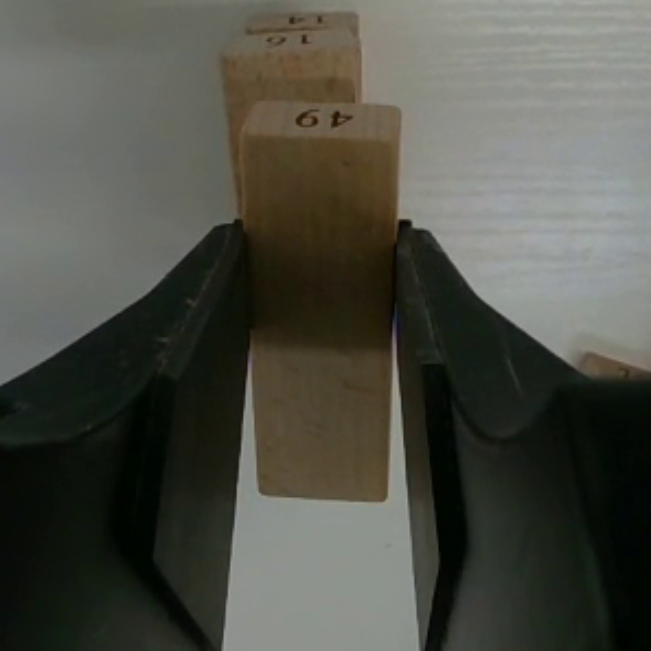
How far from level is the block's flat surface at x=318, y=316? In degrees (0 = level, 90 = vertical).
5°
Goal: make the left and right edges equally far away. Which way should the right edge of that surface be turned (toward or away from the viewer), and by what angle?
turn it away from the viewer by 7°
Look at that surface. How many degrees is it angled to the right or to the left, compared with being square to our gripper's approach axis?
to the left by 4°
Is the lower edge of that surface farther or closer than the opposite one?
farther
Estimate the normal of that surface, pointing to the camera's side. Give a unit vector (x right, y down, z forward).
[-0.09, 0.58, -0.81]
